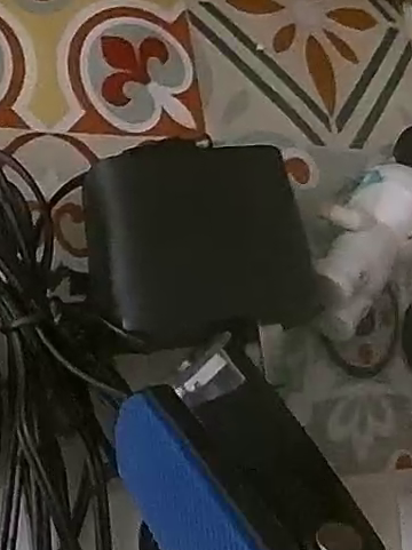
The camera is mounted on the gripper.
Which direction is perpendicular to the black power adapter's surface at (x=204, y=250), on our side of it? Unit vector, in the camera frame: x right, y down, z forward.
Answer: x=0.33, y=-0.31, z=-0.89
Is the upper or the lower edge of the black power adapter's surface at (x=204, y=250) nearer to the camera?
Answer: Lower.
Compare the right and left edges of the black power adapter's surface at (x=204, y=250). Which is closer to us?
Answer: Left.
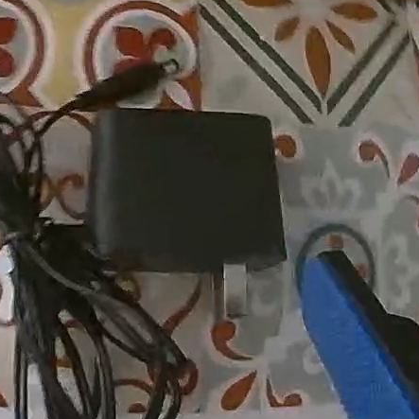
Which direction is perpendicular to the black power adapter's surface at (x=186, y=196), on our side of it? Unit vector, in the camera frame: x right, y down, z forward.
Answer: x=0.24, y=-0.27, z=-0.93
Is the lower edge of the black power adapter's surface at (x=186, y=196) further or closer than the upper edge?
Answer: Closer.
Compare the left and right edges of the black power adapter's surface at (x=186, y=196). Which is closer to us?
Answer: Left.
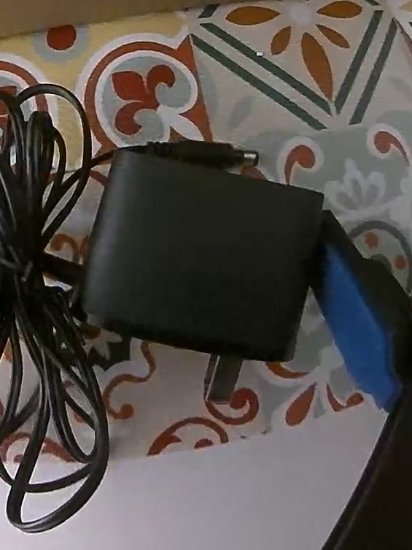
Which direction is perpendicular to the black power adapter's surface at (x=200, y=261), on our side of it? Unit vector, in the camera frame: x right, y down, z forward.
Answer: x=0.10, y=0.09, z=-0.99
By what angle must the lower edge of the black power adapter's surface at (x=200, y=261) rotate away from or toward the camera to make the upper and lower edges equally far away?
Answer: Turn it toward the camera by 3 deg.
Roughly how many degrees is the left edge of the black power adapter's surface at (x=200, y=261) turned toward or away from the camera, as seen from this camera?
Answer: Toward by 5 deg.
